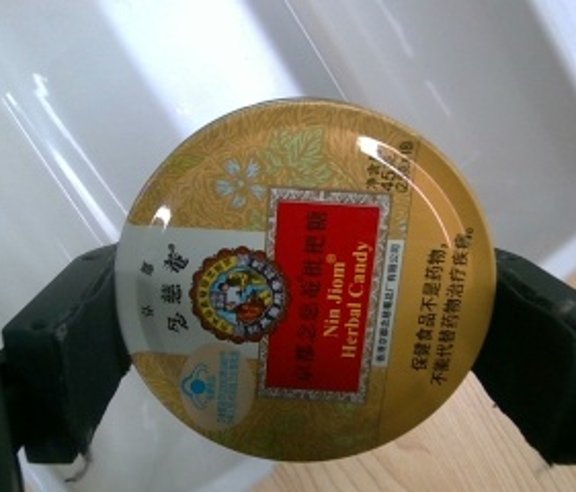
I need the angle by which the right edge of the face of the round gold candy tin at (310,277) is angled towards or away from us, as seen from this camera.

Away by 5°.

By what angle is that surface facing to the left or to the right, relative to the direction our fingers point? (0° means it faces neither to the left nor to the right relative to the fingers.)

Left by 2°.

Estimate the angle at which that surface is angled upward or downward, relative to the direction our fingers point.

Up by 6°.

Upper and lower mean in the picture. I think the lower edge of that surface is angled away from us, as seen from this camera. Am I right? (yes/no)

Yes.

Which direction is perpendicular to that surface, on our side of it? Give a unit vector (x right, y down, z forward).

x=0.03, y=0.20, z=-0.98

